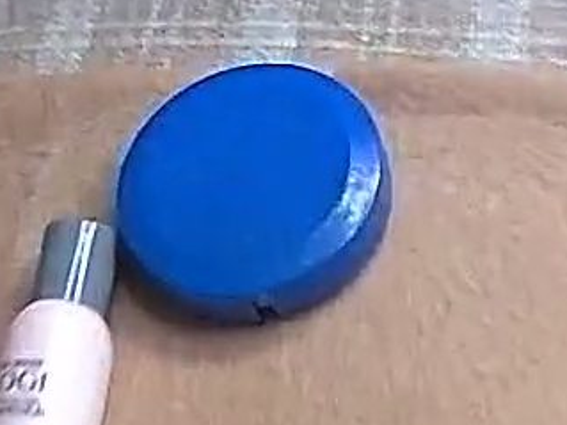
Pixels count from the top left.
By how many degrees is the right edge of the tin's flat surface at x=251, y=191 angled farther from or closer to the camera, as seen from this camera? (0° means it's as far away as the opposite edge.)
closer to the camera by 17°
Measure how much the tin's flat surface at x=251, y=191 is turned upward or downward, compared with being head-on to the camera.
upward by 30°
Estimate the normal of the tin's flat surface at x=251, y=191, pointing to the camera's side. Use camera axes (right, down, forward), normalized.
x=-0.22, y=-0.47, z=-0.85
